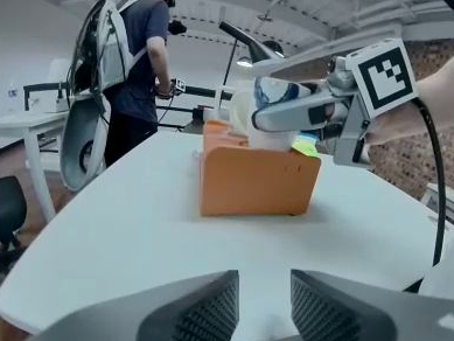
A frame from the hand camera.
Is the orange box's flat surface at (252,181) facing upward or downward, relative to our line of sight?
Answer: Downward
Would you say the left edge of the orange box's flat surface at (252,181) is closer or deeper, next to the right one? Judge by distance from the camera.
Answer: Closer
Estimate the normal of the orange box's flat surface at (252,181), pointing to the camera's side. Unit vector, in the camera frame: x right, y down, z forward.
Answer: [0.08, 0.41, -0.91]
